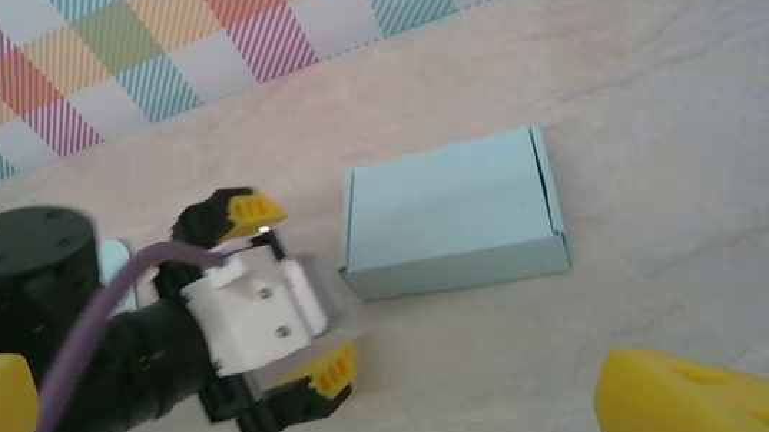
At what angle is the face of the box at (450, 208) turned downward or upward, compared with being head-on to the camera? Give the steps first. Normal (right, down, forward): (-0.35, -0.58, -0.74)
Result: Upward by 37 degrees
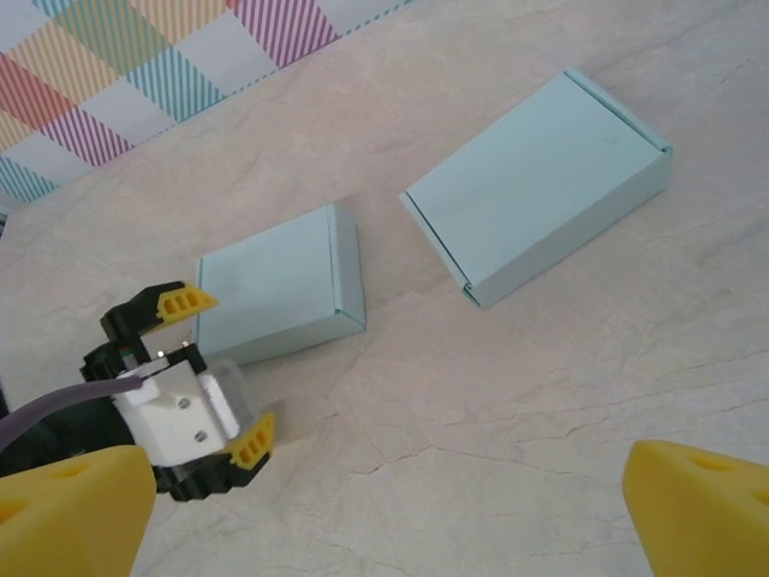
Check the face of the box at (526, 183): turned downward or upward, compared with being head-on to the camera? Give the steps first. Normal (right, down, forward): (-0.45, -0.34, -0.83)
Result: Upward
